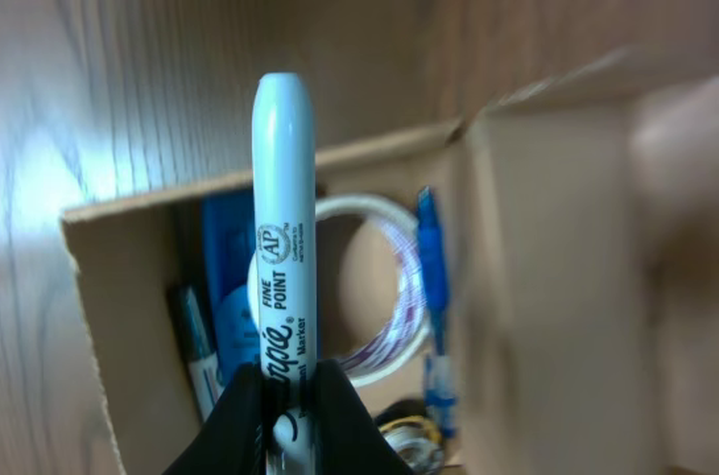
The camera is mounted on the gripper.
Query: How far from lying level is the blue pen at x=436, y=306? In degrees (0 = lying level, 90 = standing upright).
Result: 17°
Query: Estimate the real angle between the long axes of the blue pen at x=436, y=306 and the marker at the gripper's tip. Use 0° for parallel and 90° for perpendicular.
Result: 18°
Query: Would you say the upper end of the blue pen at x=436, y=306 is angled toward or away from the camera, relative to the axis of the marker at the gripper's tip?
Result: toward
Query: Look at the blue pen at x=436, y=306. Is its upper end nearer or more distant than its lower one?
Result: nearer
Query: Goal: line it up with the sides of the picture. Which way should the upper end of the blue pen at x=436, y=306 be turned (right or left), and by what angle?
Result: turn it 3° right
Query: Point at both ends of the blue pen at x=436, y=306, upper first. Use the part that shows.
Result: x=428, y=187 and x=443, y=437
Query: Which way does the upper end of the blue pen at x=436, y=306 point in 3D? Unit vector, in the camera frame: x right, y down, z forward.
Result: (-0.13, -0.88, -0.45)
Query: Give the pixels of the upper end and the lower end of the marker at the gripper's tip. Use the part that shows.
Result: x=283, y=73 and x=289, y=473
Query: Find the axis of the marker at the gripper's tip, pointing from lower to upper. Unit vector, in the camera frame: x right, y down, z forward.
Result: (0.02, -0.98, -0.18)
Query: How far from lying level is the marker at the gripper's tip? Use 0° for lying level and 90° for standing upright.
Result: 1°
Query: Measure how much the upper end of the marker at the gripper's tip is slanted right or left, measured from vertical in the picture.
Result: 1° left
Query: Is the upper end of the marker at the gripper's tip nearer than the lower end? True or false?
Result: true
